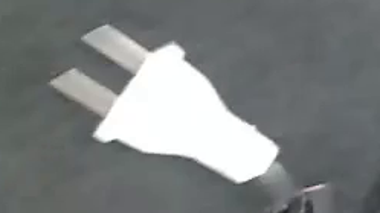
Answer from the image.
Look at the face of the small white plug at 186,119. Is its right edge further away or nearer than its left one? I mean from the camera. further away
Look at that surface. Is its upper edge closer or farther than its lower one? closer
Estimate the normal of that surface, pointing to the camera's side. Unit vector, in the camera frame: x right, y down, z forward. (0.25, 0.25, -0.94)
